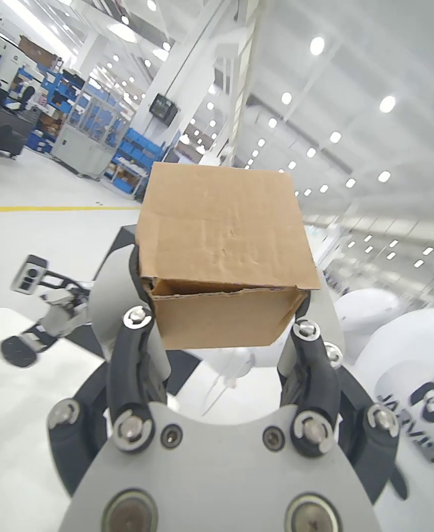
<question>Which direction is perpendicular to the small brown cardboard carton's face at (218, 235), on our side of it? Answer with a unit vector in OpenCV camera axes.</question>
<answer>x=0.07, y=-0.50, z=-0.86</answer>
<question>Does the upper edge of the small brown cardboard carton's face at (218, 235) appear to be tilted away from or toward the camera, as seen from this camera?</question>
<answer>Away</answer>
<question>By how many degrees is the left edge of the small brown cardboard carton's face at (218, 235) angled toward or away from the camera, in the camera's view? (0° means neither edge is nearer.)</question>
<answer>5 deg toward</answer>
